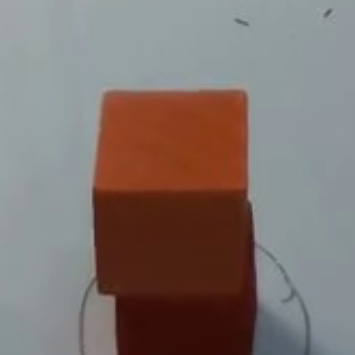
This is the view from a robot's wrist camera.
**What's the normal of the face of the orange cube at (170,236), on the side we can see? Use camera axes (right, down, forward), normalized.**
(-0.04, 0.63, -0.78)

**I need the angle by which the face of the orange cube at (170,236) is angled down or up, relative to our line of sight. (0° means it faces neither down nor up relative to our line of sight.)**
Down by 41 degrees.

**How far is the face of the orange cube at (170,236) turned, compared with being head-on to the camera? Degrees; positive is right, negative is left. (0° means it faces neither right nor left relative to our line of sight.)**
-3

